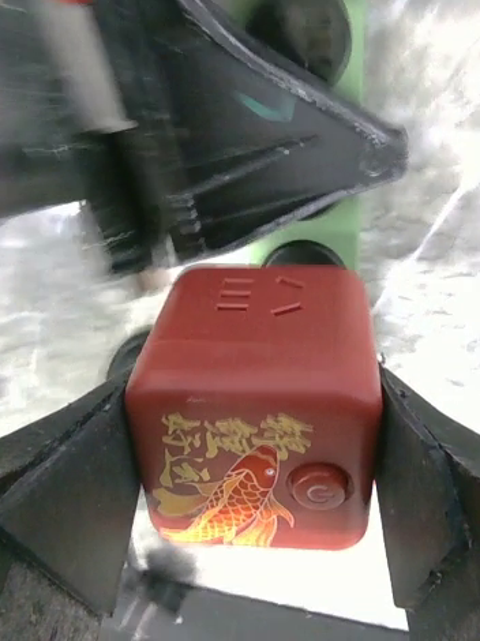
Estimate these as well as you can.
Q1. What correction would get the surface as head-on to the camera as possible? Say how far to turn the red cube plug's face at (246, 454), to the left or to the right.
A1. turn it 9° right

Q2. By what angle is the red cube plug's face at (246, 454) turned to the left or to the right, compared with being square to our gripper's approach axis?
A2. 4° left

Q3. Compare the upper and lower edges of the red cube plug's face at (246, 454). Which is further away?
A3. lower

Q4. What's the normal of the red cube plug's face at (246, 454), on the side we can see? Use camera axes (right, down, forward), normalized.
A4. [-0.14, 0.46, -0.88]

